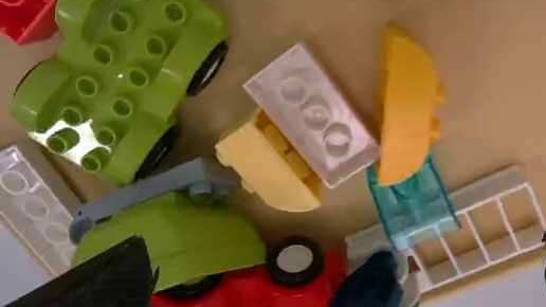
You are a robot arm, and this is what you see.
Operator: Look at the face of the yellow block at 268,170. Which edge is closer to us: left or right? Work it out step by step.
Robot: Normal (right, down, forward): (-0.13, 0.40, -0.91)
Result: Right.
